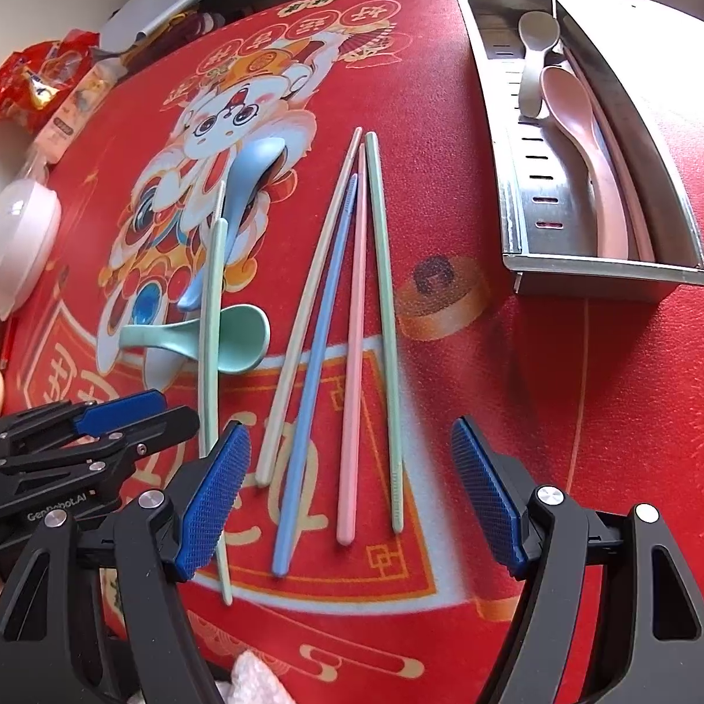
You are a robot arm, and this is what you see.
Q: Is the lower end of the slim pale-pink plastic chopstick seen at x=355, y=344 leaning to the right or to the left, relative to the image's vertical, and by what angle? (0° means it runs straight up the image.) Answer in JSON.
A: {"direction": "left", "degrees": 3}
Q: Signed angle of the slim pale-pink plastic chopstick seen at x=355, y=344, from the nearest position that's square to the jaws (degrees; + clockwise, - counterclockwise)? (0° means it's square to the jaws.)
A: 4
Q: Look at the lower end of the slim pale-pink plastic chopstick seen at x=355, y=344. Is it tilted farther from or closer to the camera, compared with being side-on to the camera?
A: Closer.
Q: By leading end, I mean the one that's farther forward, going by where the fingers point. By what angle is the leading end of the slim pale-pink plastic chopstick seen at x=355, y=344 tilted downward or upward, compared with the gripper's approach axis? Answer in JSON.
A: {"direction": "up", "degrees": 60}
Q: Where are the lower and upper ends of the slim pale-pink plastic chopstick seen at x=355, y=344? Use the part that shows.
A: x=344, y=544 and x=364, y=144
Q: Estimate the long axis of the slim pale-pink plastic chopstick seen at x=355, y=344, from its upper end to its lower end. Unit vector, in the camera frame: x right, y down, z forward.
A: [-0.05, 0.97, -0.23]
